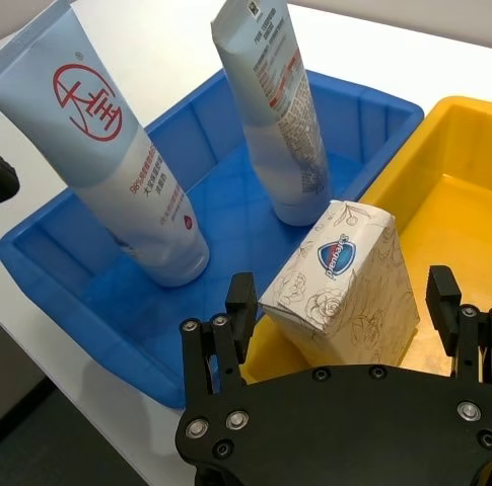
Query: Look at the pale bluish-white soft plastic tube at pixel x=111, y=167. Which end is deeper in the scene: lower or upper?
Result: the lower end
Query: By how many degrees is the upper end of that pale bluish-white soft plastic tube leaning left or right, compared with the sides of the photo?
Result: left by 35°
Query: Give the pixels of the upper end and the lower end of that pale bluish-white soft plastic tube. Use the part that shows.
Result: x=4, y=15 and x=191, y=281
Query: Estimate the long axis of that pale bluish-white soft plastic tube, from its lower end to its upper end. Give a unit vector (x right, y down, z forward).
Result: x=-0.27, y=-0.61, z=-0.74
